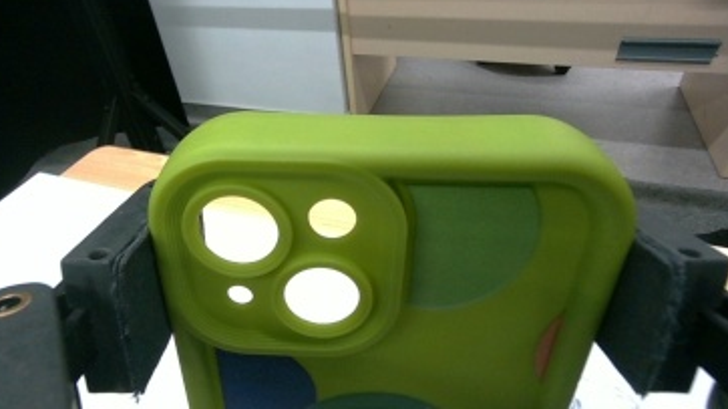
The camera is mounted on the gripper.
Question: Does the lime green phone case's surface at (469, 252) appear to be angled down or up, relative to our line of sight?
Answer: Down

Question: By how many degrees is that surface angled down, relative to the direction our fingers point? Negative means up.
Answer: 6

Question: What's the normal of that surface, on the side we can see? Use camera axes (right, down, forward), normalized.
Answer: x=0.03, y=0.47, z=-0.88

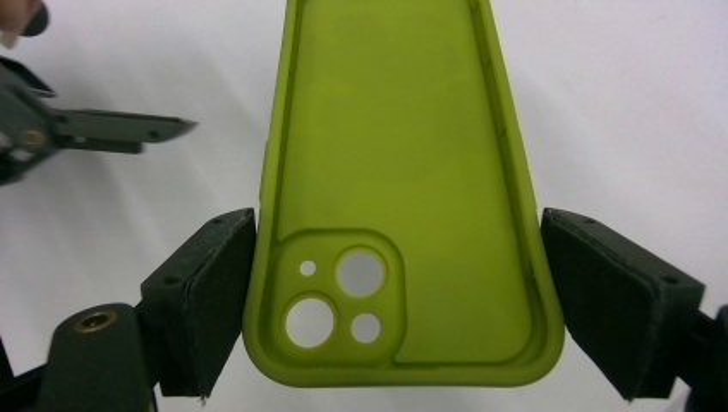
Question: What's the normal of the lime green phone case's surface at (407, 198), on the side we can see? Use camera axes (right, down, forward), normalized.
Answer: x=0.02, y=-0.42, z=-0.91

